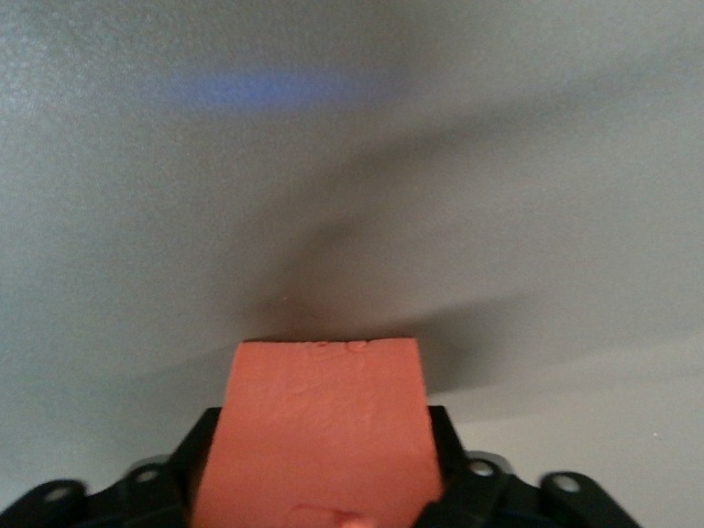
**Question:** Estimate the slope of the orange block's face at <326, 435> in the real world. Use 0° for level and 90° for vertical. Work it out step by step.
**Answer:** Normal (right, down, forward): x=0.00, y=-0.82, z=-0.57
Up: x=0.00, y=0.62, z=-0.79
Result: 87 degrees

